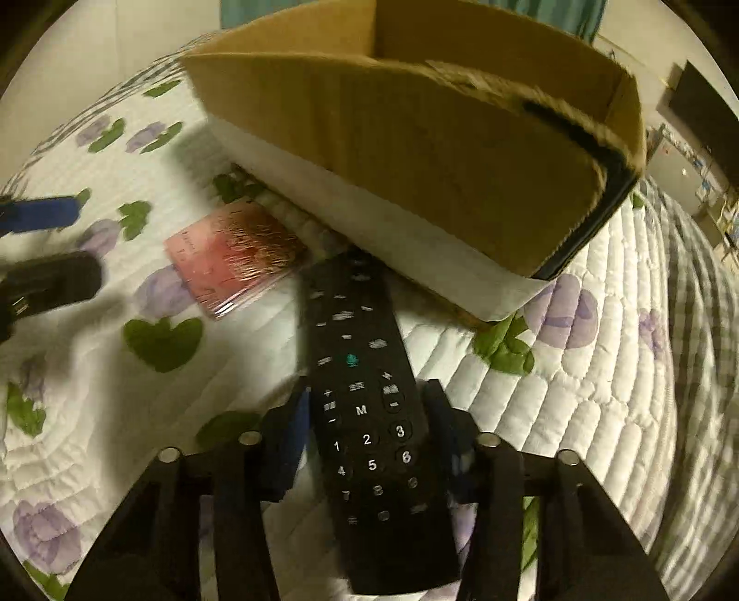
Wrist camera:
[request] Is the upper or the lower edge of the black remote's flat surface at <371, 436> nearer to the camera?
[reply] the lower edge
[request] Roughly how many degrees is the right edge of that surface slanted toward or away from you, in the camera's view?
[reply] toward me by 7°
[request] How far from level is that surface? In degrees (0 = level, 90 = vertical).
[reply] 18°
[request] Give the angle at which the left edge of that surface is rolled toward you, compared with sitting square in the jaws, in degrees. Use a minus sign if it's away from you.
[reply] -7
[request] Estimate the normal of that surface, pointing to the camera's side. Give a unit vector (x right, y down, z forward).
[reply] x=-0.12, y=-0.59, z=-0.80
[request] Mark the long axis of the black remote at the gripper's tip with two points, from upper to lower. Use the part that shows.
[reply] <330, 254> and <416, 592>
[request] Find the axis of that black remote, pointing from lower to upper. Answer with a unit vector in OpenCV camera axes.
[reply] x=-0.23, y=-0.77, z=0.60
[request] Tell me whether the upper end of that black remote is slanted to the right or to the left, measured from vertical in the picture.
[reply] to the left
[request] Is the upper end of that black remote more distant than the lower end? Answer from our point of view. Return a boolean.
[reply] true
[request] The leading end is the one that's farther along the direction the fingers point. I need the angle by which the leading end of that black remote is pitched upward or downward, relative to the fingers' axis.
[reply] upward by 39°
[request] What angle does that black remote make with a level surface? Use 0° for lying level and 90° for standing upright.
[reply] 11°
